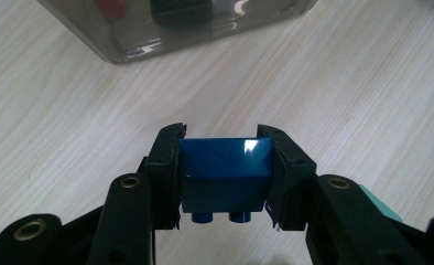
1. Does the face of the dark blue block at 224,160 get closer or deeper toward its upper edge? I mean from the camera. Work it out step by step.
Normal (right, down, forward): (0.06, -0.32, -0.95)
Result: deeper
